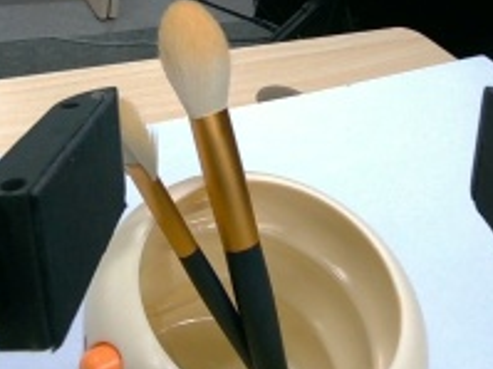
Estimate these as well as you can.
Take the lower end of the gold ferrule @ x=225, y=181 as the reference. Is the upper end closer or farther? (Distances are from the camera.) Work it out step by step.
Ends: upper x=209, y=114; lower x=242, y=250
Axis, lower to upper (right, down, forward): (-0.23, -0.95, -0.21)
Result: closer
